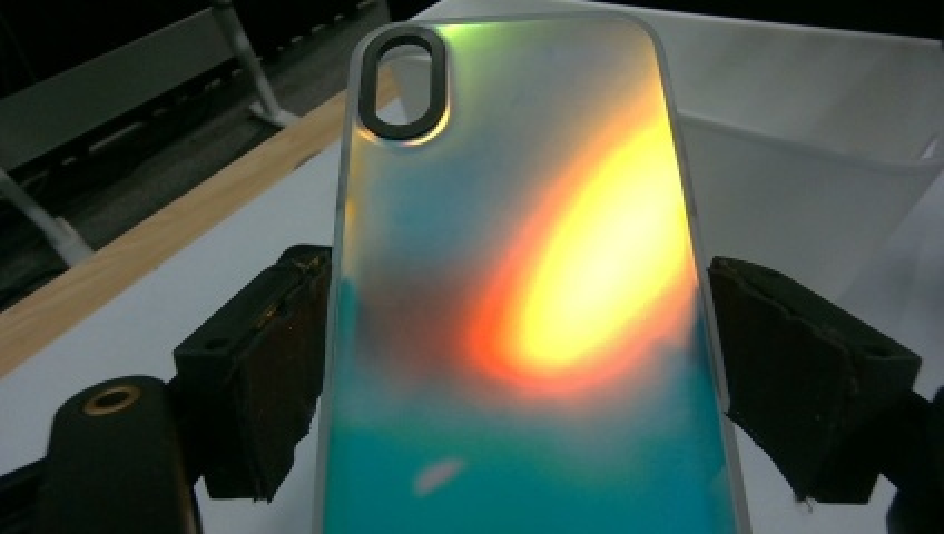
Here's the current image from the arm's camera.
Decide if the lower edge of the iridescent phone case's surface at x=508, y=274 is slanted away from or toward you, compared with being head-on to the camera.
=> toward
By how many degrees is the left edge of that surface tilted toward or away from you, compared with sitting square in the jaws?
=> toward by 1°
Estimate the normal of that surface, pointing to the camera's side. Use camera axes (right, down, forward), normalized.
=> [0.02, -0.27, -0.96]
